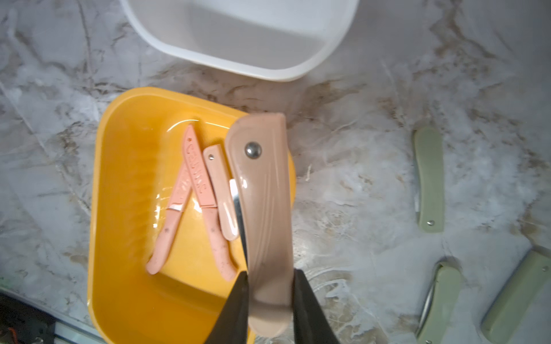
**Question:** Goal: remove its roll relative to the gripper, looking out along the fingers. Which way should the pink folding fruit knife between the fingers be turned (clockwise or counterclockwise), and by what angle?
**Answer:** Turn it clockwise by 6°.

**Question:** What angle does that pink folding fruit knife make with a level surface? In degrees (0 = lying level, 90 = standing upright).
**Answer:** 4°.

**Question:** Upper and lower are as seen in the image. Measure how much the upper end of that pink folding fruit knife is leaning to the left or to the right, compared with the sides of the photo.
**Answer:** To the left by 6°.

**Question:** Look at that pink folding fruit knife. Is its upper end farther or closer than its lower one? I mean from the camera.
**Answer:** Closer.

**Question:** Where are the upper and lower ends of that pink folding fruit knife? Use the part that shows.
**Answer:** 254,113 and 277,336

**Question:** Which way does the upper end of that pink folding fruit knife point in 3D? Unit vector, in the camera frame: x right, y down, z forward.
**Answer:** [-0.09, -0.96, -0.25]

